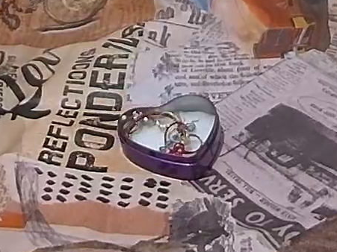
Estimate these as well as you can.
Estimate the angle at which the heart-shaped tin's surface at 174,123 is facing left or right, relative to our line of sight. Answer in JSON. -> {"direction": "left", "degrees": 8}
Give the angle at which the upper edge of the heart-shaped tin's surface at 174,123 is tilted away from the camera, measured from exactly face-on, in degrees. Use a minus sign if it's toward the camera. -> 40
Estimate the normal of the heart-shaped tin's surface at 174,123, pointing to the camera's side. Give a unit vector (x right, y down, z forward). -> x=-0.11, y=-0.64, z=-0.76
